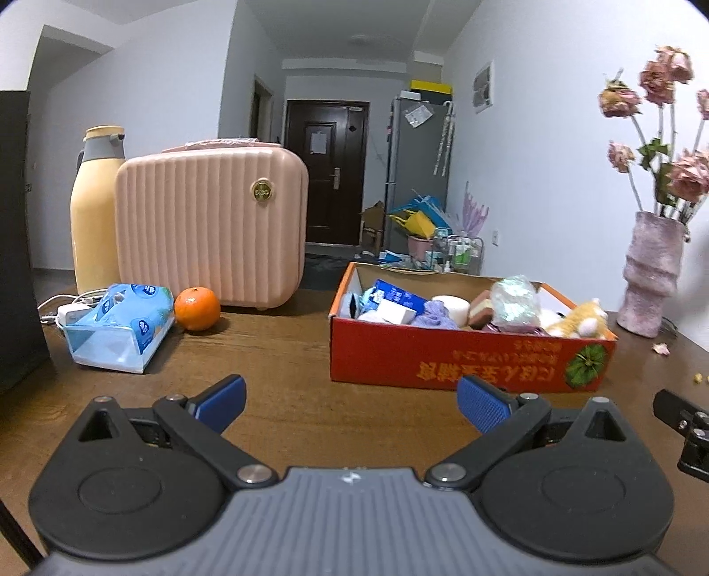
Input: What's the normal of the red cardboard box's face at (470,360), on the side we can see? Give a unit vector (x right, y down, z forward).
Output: [-0.08, 0.35, -0.93]
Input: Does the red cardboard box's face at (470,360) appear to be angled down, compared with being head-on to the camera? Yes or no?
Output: yes
